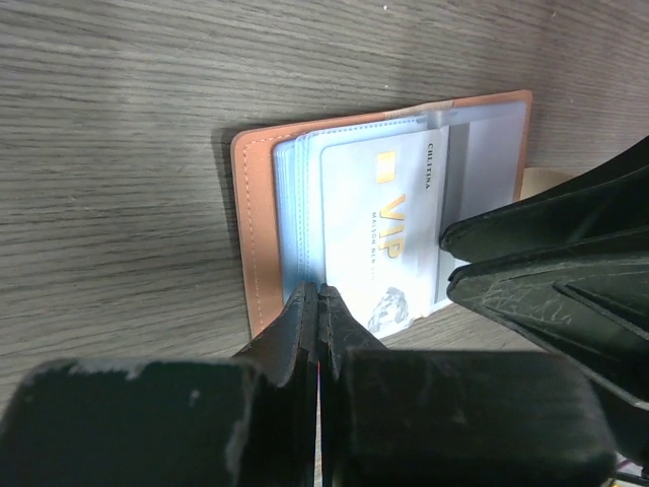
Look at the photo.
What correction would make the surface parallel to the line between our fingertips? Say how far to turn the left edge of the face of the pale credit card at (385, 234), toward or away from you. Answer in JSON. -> {"turn": "away", "degrees": 32}
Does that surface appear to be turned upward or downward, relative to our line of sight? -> down
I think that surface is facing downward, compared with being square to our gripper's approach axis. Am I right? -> nope
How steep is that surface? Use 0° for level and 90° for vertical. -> 1 degree
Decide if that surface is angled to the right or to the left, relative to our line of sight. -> right
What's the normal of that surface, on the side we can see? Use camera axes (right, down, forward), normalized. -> (0.54, 0.31, -0.78)
